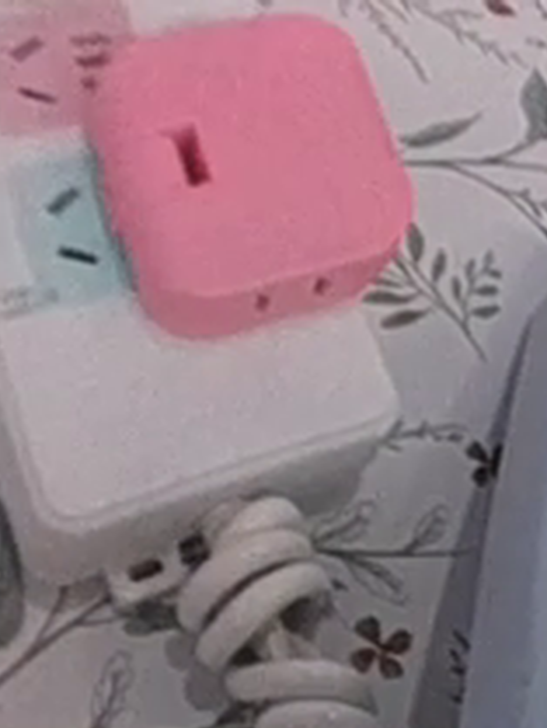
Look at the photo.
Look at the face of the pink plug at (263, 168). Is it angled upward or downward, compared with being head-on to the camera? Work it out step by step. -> Normal (right, down, forward): [0.15, -0.44, -0.89]
Result: upward
